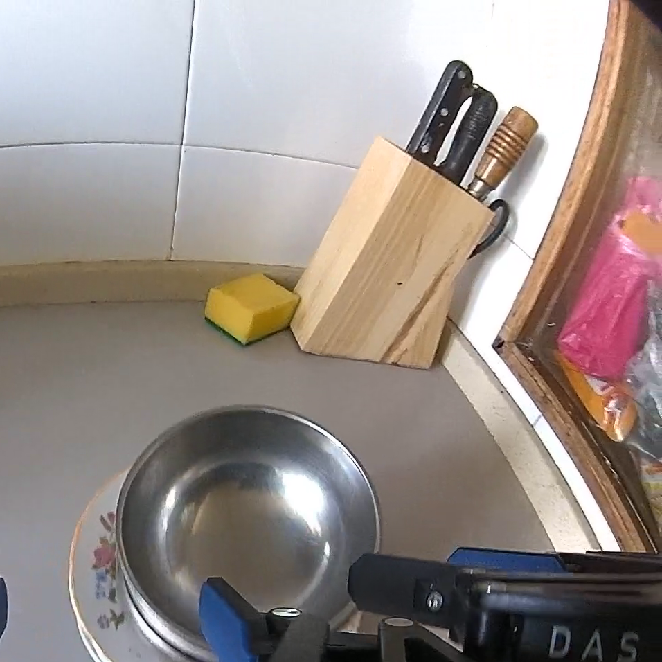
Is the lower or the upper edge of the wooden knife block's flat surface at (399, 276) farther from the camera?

lower

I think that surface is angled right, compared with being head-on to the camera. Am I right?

yes

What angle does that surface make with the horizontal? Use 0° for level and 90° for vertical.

90°

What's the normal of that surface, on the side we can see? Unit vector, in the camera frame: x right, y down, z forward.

[0.27, 0.59, -0.76]

